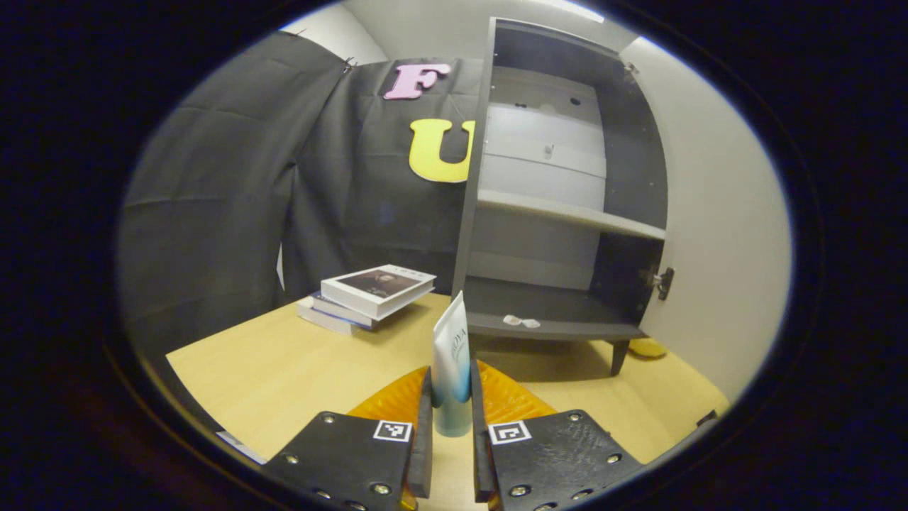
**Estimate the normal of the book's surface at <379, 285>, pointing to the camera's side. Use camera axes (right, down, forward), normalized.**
[0.19, -0.97, -0.17]

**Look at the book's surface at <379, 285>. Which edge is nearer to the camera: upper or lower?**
Lower.

